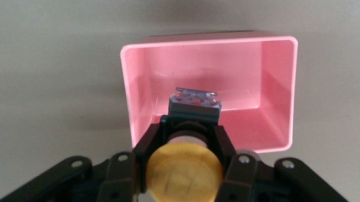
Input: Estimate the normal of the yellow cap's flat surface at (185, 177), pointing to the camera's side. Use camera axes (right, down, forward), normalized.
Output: [-0.12, 0.17, -0.98]
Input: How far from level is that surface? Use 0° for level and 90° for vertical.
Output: 17 deg
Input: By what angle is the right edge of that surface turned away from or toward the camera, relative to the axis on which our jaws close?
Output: 2 deg toward the camera
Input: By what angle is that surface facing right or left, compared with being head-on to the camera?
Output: 6 deg left
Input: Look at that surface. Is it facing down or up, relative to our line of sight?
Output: down
